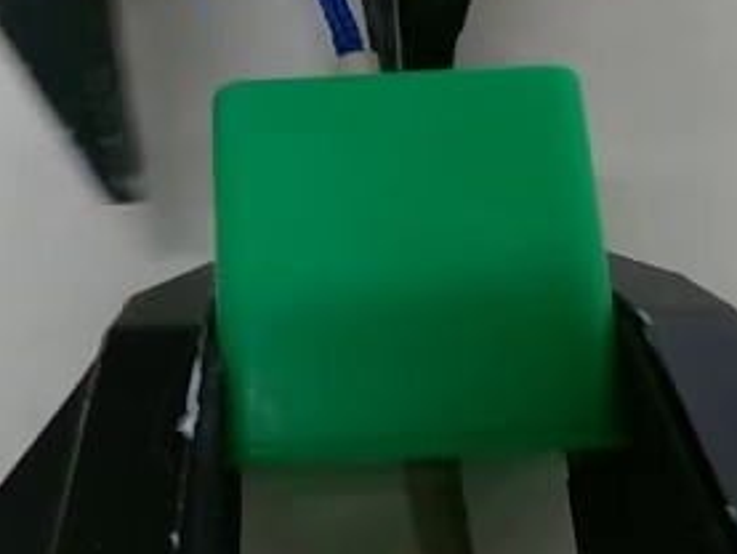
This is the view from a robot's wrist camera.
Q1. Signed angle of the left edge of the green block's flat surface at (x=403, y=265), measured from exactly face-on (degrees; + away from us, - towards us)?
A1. -3

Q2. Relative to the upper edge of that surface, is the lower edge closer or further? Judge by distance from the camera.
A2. closer

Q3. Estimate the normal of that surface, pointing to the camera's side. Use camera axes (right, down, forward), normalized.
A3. [0.02, -0.27, -0.96]

